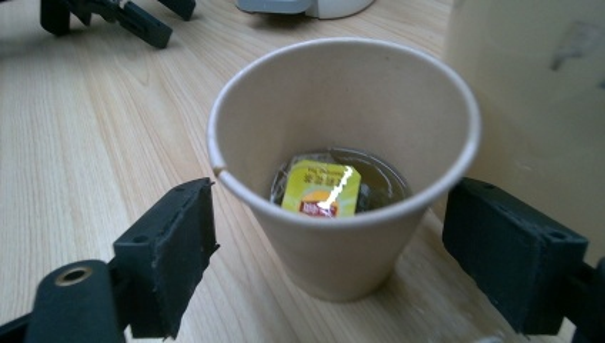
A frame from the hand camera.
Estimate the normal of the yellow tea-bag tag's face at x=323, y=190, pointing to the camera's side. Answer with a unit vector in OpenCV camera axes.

x=-0.07, y=-0.59, z=-0.80

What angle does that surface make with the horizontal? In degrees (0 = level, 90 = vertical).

4°

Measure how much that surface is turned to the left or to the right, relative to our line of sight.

left by 1°

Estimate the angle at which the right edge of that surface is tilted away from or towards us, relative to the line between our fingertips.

towards by 4°

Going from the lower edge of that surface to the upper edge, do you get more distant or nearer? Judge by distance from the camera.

more distant

